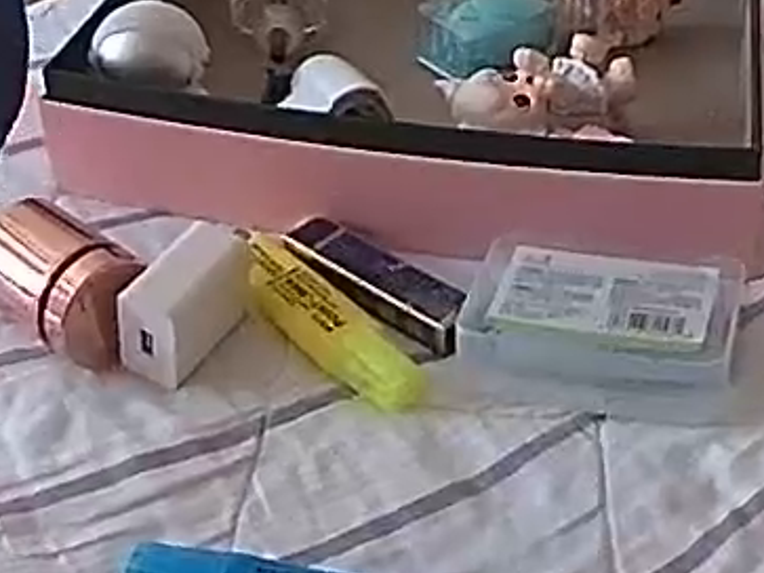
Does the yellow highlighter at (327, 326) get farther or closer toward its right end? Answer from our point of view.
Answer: closer
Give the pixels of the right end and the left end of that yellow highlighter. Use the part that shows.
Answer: (414, 406) and (242, 243)
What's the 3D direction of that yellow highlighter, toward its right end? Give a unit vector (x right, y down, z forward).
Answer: x=0.56, y=0.51, z=-0.65
